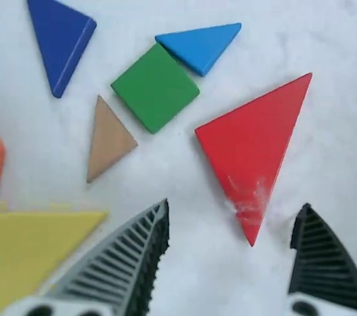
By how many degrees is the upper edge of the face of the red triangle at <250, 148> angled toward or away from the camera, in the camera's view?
2° away.
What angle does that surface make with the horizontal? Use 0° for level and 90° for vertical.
2°.
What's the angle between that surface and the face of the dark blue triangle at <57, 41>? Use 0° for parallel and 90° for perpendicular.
5°.
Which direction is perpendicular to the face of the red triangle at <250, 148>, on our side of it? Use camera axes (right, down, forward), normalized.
[-0.10, 0.00, -1.00]
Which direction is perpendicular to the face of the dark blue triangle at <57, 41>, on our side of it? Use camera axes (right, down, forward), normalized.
[-0.17, -0.02, -0.98]
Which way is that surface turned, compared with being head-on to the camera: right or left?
Left.
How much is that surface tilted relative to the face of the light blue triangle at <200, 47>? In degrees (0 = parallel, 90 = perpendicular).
7°.
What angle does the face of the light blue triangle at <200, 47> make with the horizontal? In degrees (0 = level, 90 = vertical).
4°.
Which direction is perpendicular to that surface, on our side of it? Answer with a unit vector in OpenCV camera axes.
[-0.06, -0.06, -1.00]
